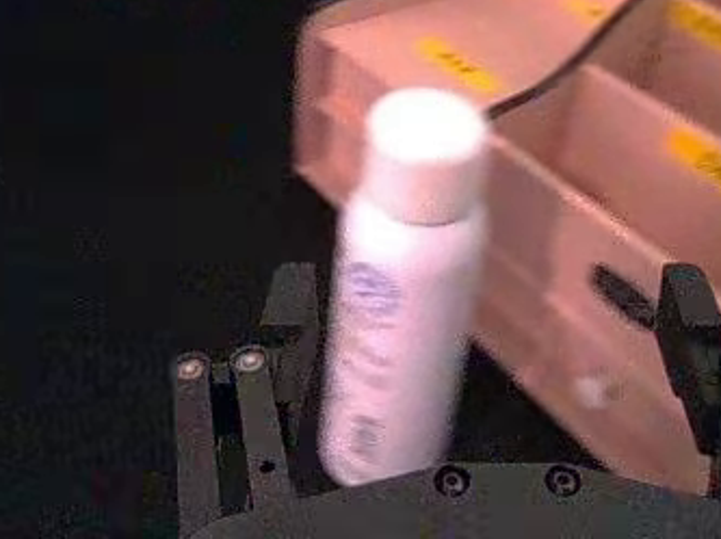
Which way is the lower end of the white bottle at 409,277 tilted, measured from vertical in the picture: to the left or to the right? left
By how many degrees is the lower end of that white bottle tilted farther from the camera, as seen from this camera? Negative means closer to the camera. 44
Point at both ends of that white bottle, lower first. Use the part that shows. 379,489 and 435,90
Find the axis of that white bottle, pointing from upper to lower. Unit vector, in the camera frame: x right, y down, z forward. x=-0.07, y=0.74, z=0.67
